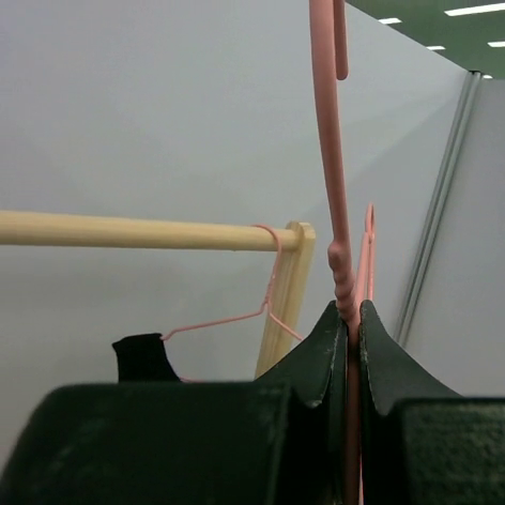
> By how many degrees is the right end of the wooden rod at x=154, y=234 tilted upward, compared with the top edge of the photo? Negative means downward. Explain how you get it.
Ends: right x=275, y=239; left x=0, y=228
Result: -2
